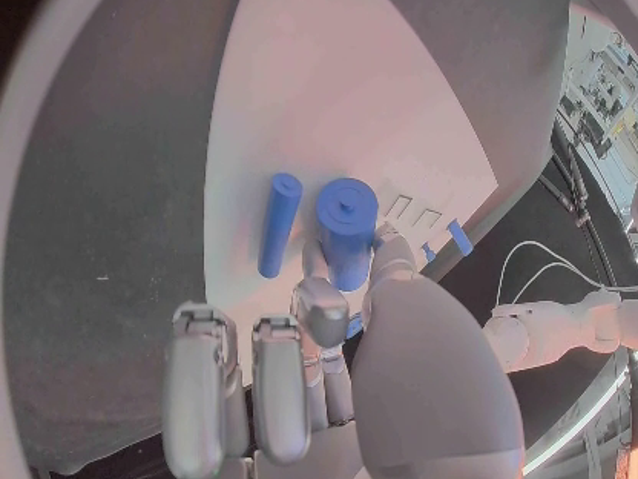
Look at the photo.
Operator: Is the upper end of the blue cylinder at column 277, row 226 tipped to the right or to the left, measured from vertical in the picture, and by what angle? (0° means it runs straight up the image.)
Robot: 14 degrees right
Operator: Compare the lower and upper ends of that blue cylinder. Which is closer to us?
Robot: upper
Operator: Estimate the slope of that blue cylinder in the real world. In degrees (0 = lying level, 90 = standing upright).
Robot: 1 degree
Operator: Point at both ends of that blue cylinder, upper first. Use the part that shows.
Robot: column 291, row 175 and column 266, row 277
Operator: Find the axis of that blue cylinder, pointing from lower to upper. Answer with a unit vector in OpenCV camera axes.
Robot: [0.35, -0.68, -0.64]
